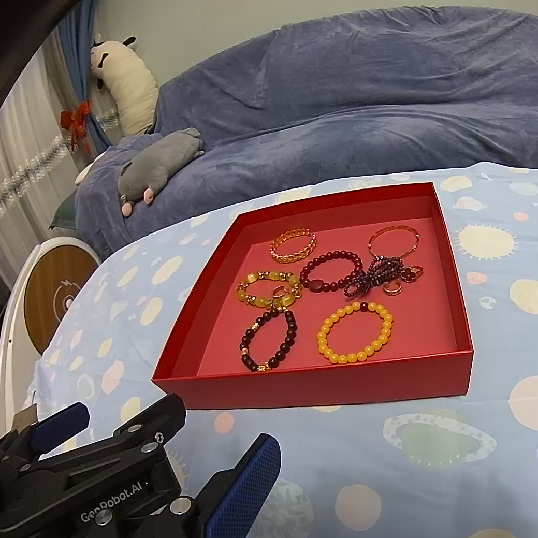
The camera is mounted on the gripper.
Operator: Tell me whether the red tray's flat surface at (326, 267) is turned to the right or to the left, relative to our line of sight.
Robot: left
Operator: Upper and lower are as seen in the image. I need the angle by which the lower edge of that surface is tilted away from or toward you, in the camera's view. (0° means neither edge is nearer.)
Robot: 53° toward
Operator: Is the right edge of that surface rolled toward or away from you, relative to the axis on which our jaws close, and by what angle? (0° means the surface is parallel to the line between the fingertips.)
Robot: 4° toward
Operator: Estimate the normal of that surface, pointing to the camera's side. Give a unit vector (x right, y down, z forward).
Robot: (-0.37, -0.76, -0.53)
